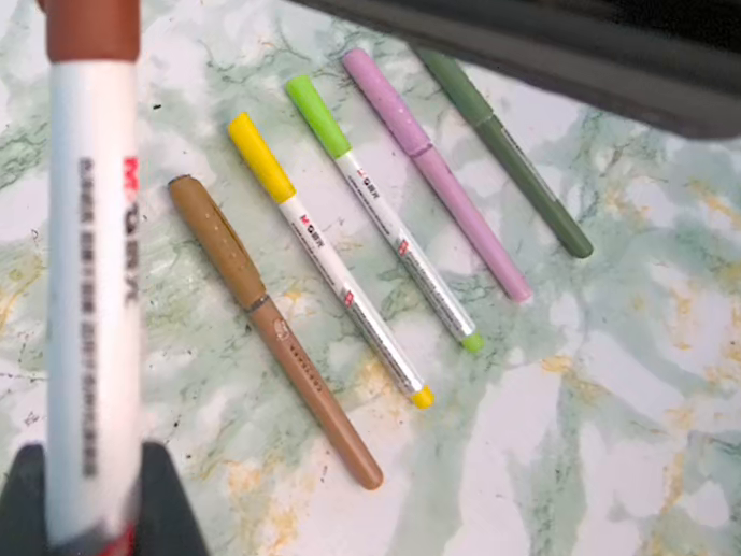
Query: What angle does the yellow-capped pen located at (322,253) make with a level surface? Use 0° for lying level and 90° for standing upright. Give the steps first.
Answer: Ends: lower (427,407); upper (233,119)
Axis, upper to lower (right, down, forward): x=0.54, y=0.80, z=0.26
Up: x=0.60, y=-0.21, z=-0.77
Result: 3°.
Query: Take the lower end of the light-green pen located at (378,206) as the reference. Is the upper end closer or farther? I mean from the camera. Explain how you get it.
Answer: Ends: upper (291,79); lower (477,352)
Axis, lower to upper (right, down, forward): x=-0.54, y=-0.81, z=-0.23
Result: Closer.
